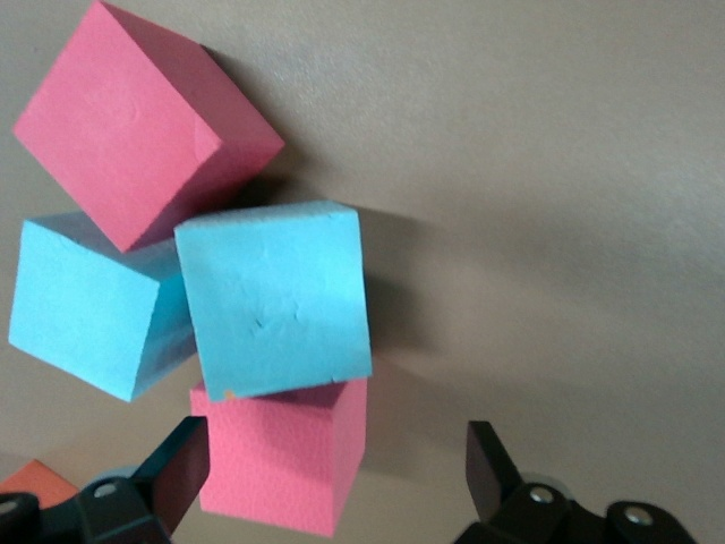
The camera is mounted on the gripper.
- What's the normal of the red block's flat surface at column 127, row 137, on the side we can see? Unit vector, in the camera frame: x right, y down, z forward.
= [-0.20, 0.25, -0.95]
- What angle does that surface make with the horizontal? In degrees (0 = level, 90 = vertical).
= 1 degree
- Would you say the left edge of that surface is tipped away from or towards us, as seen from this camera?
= away from us
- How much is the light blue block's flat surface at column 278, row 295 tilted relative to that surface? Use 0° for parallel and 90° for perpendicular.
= 22 degrees
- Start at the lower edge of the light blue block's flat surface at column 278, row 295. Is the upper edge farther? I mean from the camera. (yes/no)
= no
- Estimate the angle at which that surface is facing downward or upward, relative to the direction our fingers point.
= downward by 8 degrees
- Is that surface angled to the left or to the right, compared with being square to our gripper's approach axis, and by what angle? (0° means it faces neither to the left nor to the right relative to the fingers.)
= to the right by 11 degrees
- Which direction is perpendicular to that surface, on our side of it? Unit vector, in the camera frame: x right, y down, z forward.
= [0.18, 0.21, -0.96]
